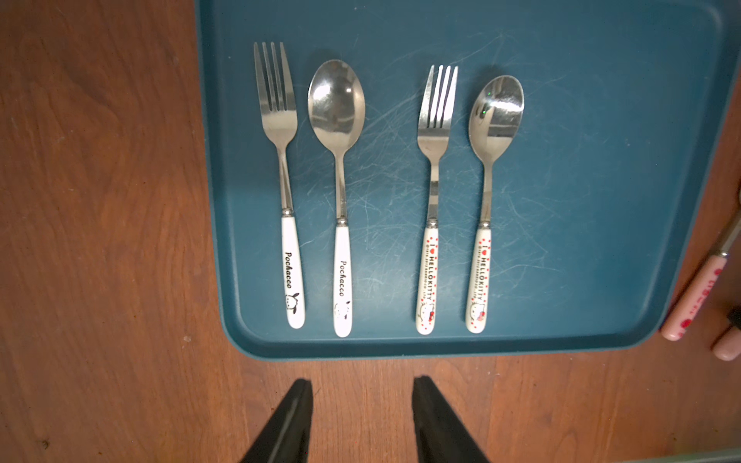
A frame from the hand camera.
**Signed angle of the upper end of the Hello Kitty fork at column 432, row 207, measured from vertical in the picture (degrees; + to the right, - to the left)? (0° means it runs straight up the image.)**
3

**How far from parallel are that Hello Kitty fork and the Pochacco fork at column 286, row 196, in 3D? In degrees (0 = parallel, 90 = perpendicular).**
3 deg

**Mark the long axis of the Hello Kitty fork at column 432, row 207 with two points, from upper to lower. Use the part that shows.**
column 438, row 65 and column 426, row 335

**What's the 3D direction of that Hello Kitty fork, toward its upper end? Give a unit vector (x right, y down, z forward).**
x=0.01, y=-0.99, z=-0.15

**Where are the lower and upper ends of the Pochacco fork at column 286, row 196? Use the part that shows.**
column 297, row 328 and column 273, row 41

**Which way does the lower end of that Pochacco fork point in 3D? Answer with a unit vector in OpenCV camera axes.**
x=0.04, y=0.99, z=0.13

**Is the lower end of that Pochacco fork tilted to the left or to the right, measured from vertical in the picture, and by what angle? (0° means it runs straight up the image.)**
5 deg to the right

